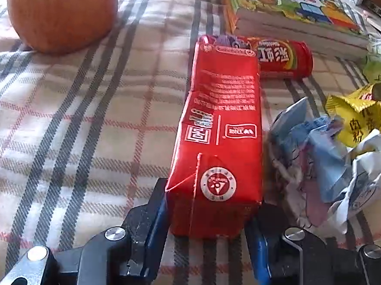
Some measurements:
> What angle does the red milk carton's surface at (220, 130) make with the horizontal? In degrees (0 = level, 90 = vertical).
6 degrees
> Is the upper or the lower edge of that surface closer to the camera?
Lower
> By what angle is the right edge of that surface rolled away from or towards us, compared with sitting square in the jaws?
4 degrees away
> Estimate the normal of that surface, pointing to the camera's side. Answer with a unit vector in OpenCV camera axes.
x=0.05, y=-0.60, z=-0.80
